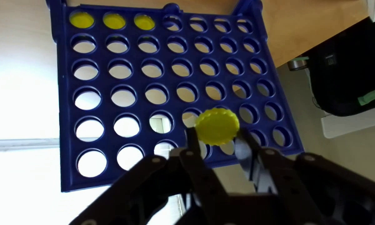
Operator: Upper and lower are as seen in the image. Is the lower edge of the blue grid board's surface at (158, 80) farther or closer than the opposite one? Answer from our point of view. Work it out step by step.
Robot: Normal (right, down, forward): [0.29, -0.35, -0.89]
Result: Closer.
